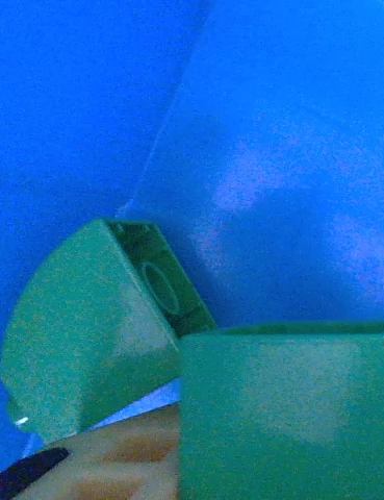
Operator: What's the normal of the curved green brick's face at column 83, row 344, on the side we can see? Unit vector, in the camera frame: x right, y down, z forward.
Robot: [-0.36, 0.03, -0.93]
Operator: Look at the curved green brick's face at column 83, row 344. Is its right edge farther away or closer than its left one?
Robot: Closer.
